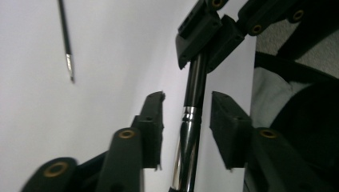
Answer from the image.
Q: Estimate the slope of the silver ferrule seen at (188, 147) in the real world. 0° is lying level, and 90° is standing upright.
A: 6 degrees
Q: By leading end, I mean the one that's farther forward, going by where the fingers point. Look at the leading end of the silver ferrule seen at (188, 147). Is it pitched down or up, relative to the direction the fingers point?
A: up
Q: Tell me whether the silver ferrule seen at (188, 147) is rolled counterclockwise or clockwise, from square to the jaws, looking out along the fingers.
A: clockwise
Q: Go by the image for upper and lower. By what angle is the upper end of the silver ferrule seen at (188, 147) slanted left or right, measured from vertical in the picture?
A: 8 degrees right
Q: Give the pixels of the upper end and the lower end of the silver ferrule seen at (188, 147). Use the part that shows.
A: (193, 107) and (182, 191)
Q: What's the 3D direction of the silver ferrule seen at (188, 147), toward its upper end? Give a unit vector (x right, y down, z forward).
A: [0.15, -0.98, 0.15]
